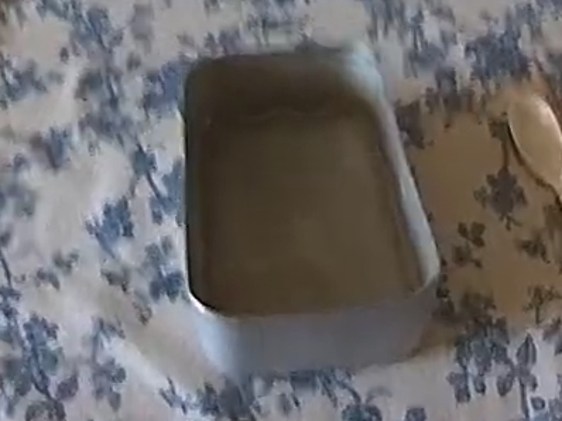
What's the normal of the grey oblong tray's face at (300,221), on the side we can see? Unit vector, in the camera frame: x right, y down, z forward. x=-0.04, y=-0.67, z=-0.74
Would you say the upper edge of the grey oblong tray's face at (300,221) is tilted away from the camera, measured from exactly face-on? yes
